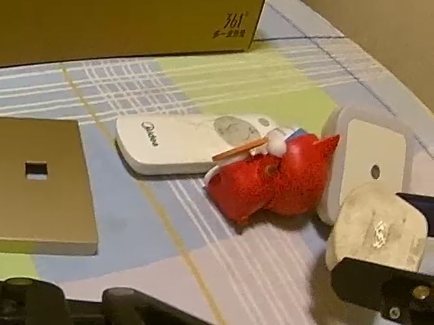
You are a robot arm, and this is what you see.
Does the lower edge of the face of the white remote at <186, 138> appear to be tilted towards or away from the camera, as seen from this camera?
towards the camera
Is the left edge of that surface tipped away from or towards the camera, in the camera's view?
towards the camera
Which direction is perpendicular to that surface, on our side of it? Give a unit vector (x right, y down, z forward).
[0.35, -0.71, -0.61]
